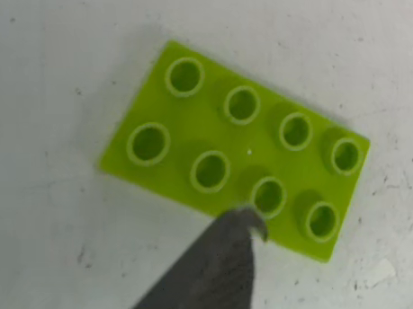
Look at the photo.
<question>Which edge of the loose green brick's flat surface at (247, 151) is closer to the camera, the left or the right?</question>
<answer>the left edge</answer>
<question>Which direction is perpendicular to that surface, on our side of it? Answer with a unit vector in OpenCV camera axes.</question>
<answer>(0.23, -0.03, -0.97)</answer>
